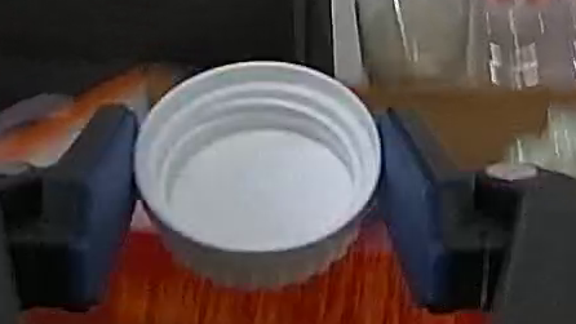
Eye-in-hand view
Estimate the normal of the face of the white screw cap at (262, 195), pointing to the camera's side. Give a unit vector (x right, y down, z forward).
(-0.07, -0.65, -0.76)
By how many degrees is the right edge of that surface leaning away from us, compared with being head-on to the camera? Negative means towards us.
-6
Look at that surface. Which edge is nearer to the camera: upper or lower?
The lower edge.
